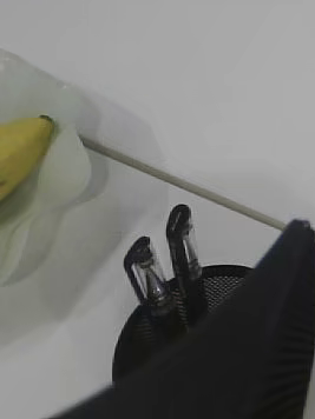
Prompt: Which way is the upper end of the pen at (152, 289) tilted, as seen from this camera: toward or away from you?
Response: toward me

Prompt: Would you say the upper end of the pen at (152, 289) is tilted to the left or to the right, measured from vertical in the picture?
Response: to the left

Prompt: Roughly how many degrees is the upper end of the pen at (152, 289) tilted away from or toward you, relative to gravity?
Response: 21 deg away from me

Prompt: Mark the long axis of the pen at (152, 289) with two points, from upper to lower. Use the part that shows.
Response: (131, 241) and (173, 338)

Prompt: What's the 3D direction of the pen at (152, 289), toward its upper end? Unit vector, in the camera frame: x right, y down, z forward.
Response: x=-0.31, y=-0.77, z=-0.56

